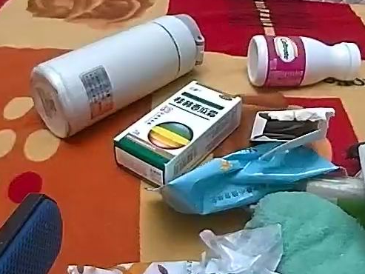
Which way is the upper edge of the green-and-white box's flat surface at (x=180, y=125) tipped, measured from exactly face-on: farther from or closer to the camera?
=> farther
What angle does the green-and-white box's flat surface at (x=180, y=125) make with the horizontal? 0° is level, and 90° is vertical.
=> 1°
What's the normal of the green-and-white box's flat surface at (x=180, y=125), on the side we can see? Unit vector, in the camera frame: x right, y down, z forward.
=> x=-0.01, y=-0.78, z=-0.63
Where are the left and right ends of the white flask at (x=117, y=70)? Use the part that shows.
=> (x=36, y=109) and (x=200, y=32)
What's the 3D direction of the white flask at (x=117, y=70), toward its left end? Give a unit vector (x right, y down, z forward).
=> x=-0.69, y=0.45, z=-0.57
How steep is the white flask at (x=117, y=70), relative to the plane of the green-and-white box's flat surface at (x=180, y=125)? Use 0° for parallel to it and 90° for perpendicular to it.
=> 1°
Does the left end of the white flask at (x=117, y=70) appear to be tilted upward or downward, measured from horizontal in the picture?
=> down
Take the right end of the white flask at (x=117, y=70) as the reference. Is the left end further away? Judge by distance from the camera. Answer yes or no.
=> no
